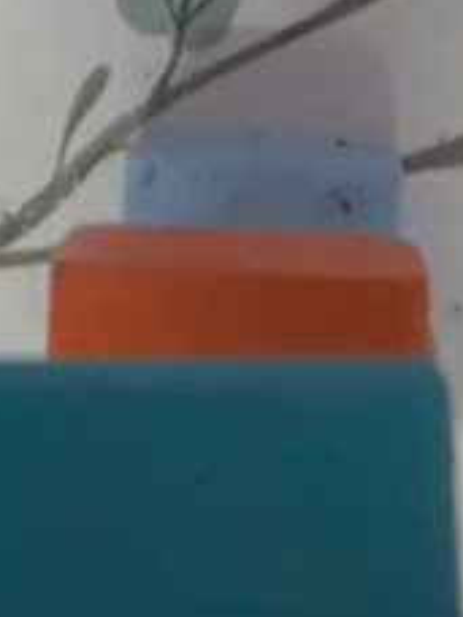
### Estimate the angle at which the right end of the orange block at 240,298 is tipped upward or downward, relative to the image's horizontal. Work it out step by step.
Ends: right 430,302; left 51,294
Result: 1 deg down.

